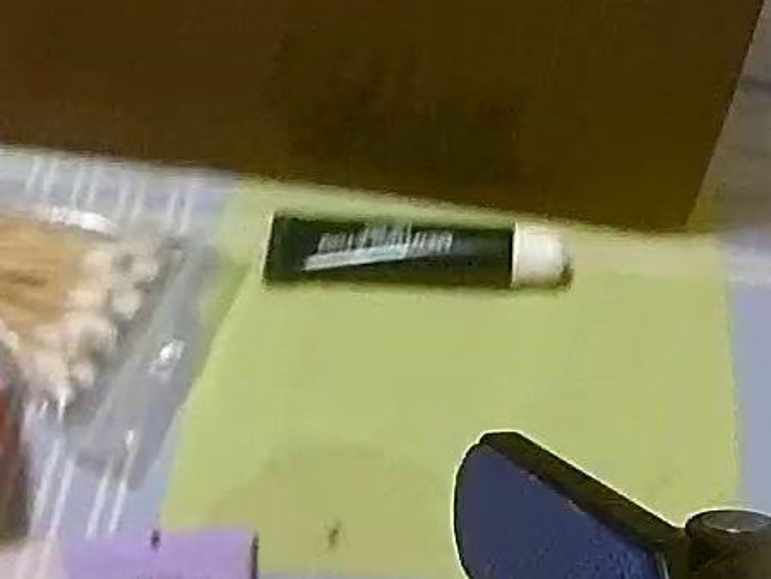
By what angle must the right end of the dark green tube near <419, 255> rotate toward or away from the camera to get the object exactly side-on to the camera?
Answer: turn it away from the camera by 4 degrees
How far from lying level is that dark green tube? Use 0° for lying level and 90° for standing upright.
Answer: 6 degrees
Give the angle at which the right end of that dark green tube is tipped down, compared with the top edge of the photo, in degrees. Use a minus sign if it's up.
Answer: 3
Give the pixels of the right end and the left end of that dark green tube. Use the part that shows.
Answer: <572, 262> and <265, 246>
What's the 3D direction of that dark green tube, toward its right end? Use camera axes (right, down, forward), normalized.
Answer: (0.99, 0.06, -0.09)
